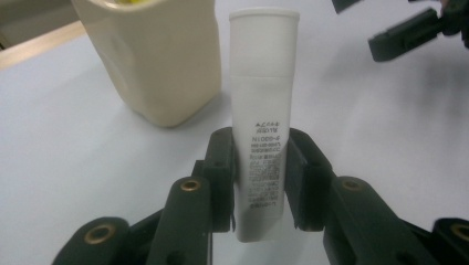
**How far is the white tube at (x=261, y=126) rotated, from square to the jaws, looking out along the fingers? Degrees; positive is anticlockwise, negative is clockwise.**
0

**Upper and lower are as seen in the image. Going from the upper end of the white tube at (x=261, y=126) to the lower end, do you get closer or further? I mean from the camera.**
further

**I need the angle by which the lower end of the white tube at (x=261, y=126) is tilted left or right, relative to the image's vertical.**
left by 1 degree

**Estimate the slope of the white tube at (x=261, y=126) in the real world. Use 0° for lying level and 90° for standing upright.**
54 degrees

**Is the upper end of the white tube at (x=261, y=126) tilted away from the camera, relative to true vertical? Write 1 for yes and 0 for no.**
1

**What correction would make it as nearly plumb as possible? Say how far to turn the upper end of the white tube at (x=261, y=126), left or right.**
turn it right by 6 degrees

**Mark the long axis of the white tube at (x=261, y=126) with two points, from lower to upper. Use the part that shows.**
(x=258, y=242) and (x=263, y=8)

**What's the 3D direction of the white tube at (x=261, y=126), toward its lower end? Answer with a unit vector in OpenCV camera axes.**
(0.01, 0.97, 0.25)

